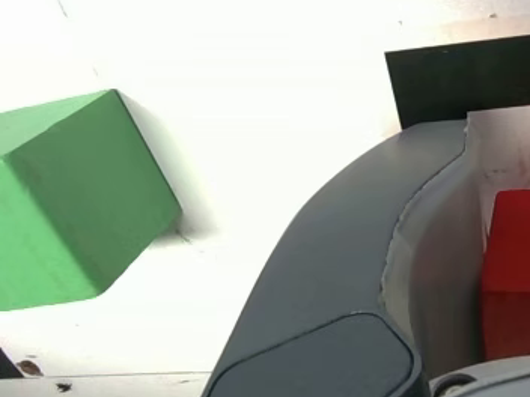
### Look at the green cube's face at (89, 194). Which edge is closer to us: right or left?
left

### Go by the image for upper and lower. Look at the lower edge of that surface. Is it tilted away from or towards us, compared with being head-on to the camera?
towards

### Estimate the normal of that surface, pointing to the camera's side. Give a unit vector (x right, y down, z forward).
(0.86, -0.13, -0.50)

